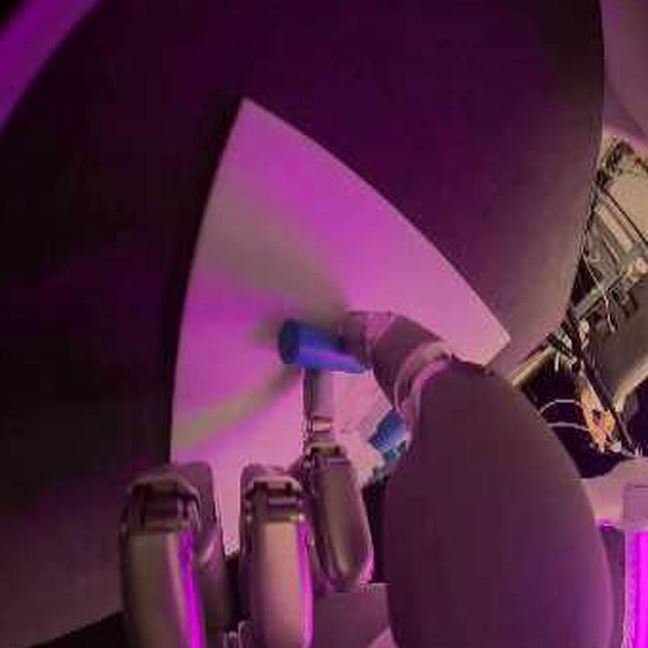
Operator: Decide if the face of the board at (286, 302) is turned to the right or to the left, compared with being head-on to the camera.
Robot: right
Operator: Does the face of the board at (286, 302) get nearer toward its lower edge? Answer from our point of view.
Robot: no
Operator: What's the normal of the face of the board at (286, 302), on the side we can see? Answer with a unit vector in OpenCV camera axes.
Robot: (0.43, 0.67, -0.60)
